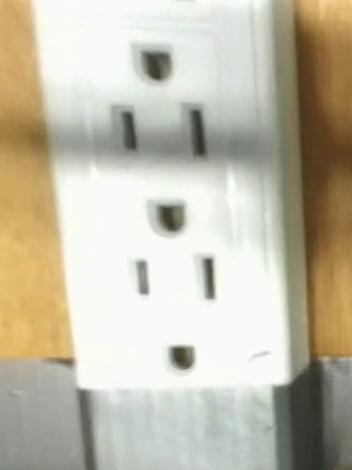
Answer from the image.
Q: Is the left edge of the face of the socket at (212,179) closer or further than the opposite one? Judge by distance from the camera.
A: further
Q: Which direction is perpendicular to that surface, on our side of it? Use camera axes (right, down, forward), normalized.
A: [-0.30, 0.04, -0.95]
